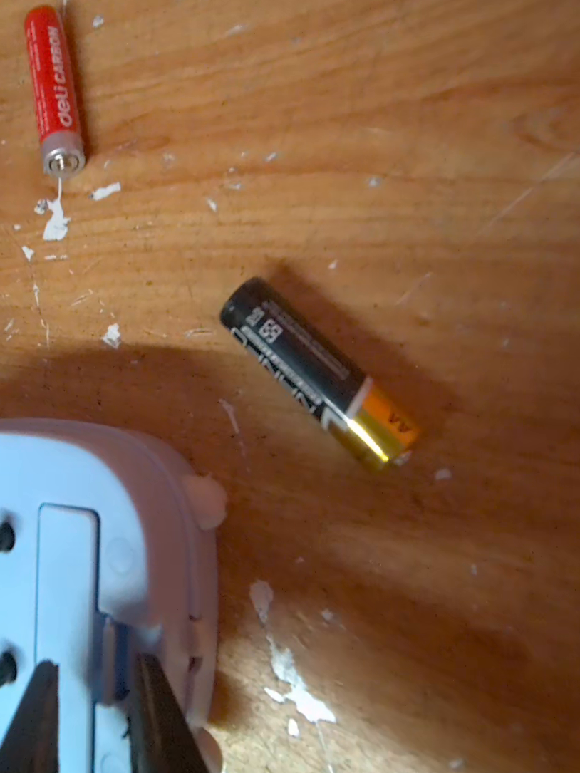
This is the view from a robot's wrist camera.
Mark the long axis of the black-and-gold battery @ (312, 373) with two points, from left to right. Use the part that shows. (232, 294) and (402, 461)
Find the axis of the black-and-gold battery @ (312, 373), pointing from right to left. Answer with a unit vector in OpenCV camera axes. [-0.69, -0.70, 0.17]
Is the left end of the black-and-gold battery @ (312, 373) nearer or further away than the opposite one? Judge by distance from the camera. Further away
